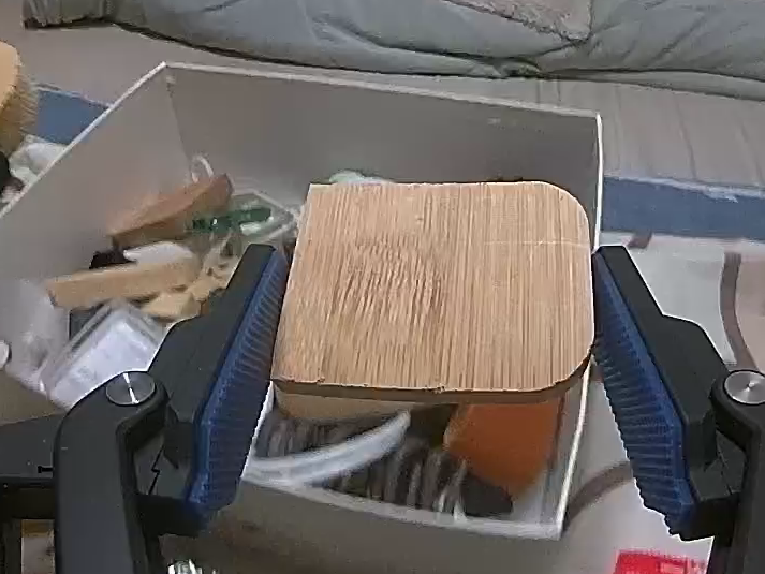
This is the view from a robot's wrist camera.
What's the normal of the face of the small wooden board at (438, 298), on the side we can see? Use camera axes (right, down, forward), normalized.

x=-0.11, y=-0.42, z=-0.90

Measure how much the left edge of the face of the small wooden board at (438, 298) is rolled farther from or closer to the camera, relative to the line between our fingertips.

Farther by 2 deg

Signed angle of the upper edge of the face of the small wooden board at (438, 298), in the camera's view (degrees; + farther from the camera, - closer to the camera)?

24

